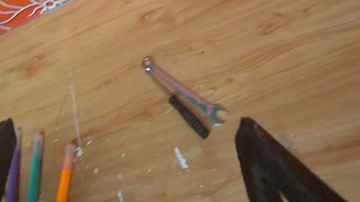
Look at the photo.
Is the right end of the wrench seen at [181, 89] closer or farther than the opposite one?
closer
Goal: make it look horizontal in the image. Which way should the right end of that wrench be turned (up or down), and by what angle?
turn it 36 degrees up
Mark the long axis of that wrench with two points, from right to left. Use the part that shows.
[225, 121] and [142, 61]
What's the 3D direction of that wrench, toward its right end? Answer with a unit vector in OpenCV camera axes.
x=0.78, y=0.51, z=-0.36
